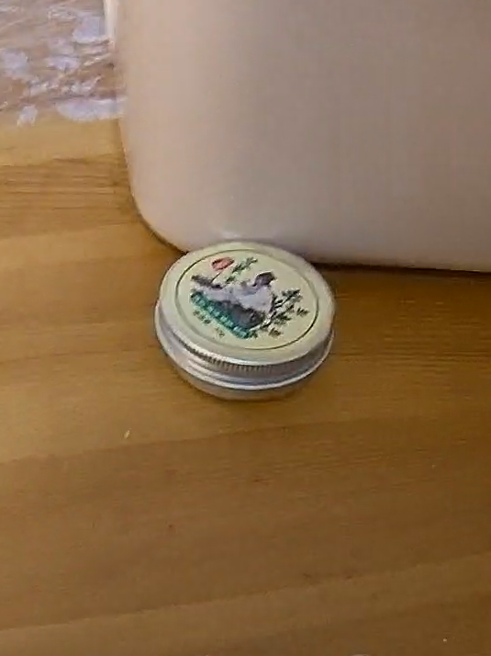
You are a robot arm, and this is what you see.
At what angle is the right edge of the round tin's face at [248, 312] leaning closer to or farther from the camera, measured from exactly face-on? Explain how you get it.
Normal (right, down, forward): x=0.10, y=-0.64, z=-0.76
Result: farther from the camera by 8 deg
